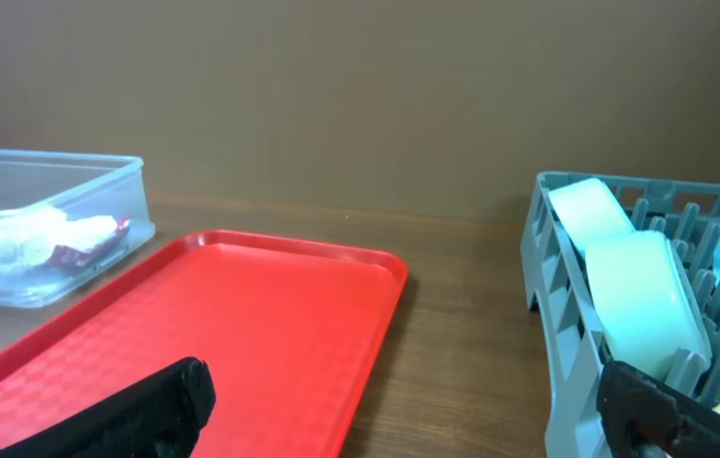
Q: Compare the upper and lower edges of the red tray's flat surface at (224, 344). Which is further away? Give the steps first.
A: Normal (right, down, forward): [-0.03, -0.90, -0.44]
Result: the upper edge
